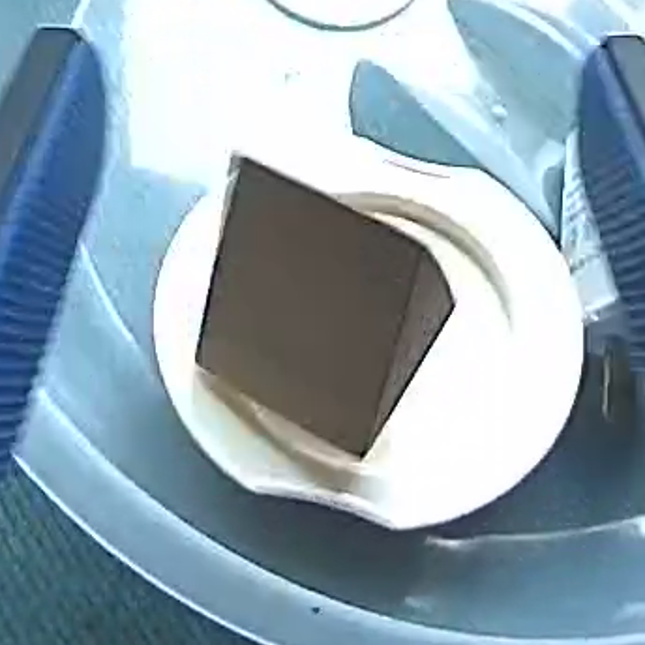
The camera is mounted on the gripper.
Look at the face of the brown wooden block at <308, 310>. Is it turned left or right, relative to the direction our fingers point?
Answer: left
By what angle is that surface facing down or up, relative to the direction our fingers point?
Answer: 4° down
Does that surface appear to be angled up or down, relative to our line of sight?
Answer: down
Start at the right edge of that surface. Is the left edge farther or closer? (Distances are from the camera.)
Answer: farther
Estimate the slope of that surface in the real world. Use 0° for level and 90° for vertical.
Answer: 74°
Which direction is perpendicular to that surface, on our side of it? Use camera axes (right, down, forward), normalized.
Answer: (-0.49, 0.64, -0.59)
